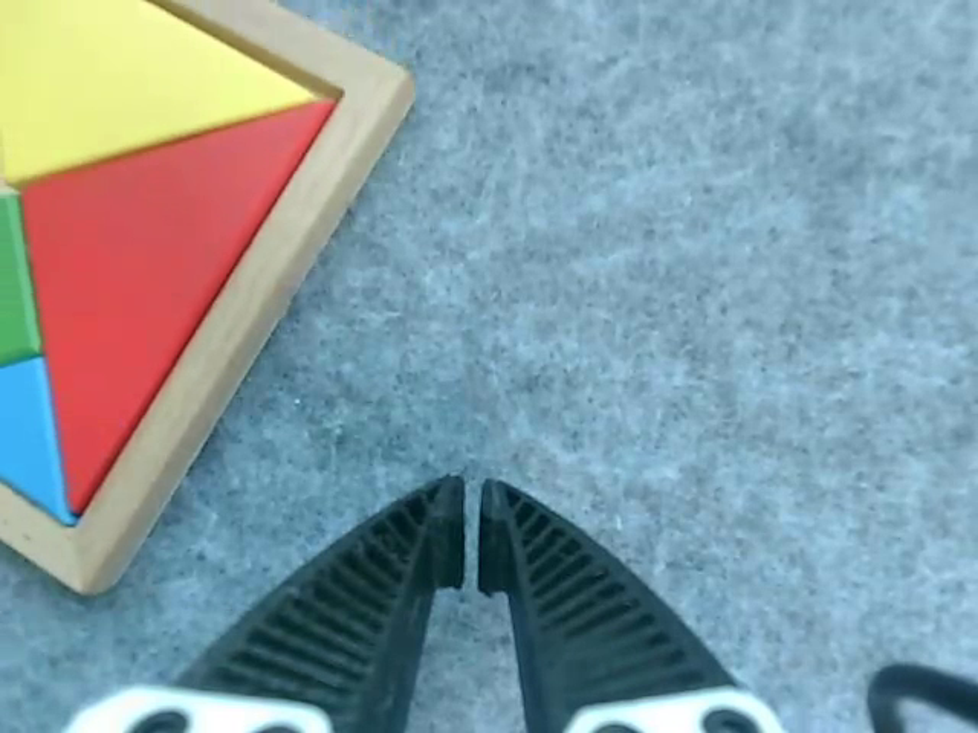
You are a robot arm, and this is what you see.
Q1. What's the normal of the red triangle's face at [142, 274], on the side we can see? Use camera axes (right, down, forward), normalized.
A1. [-0.07, -0.13, -0.99]

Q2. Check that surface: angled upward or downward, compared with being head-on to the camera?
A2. Up

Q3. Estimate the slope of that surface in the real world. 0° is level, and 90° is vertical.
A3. 1°

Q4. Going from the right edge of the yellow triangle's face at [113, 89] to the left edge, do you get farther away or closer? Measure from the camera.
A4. Farther away

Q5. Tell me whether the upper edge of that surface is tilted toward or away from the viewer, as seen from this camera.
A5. Away

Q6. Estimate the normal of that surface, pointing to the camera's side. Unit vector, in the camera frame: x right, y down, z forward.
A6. [-0.08, -0.13, -0.99]

